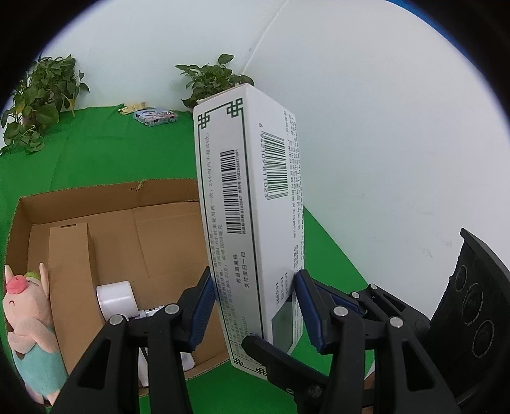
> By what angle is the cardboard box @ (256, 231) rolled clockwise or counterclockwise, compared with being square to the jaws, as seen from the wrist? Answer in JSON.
{"direction": "CCW", "degrees": 7}
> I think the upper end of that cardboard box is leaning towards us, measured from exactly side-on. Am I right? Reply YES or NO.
YES
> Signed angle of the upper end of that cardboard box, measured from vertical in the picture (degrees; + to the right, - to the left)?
-6
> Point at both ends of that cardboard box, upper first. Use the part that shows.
(240, 85) and (272, 376)
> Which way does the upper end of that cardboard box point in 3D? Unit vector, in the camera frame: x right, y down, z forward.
x=-0.11, y=-0.99, z=-0.10
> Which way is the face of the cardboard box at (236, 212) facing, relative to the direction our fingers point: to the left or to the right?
Left
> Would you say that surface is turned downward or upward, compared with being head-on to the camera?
Down
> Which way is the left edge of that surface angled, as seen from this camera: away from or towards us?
Away
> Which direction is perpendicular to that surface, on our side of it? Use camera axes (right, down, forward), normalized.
x=-0.49, y=0.12, z=-0.86
